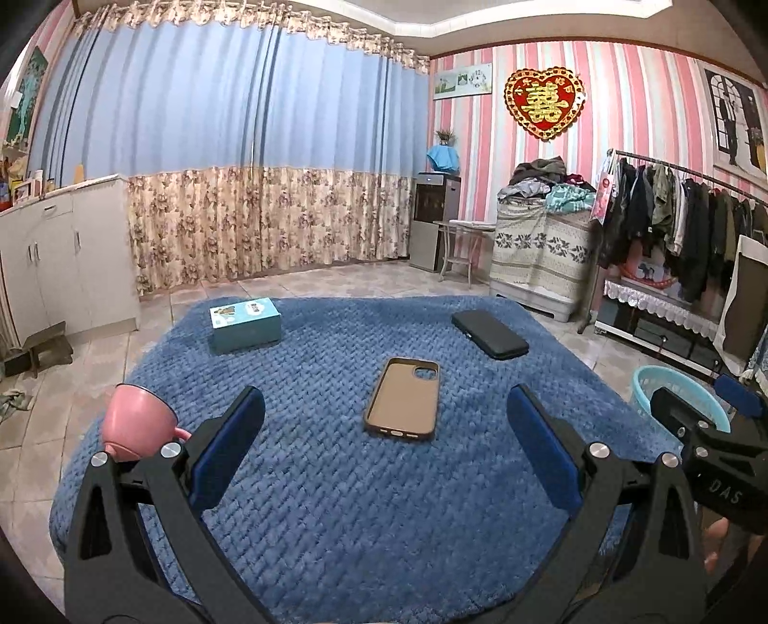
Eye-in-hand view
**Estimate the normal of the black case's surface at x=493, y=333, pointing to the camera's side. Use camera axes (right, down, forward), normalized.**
x=0.02, y=-0.90, z=-0.44

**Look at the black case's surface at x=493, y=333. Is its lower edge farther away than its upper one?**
no

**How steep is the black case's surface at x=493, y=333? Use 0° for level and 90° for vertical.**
3 degrees

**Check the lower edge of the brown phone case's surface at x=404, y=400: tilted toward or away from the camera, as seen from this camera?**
toward the camera

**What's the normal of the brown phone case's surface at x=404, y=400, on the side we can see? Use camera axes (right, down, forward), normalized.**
x=0.06, y=-0.93, z=-0.36

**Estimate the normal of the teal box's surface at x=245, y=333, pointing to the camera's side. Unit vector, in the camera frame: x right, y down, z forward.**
x=0.59, y=0.33, z=-0.74

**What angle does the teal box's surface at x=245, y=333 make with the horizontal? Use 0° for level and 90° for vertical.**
88 degrees

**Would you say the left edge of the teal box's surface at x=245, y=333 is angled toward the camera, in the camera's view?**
yes

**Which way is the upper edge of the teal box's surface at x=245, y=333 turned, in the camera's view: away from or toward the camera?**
toward the camera

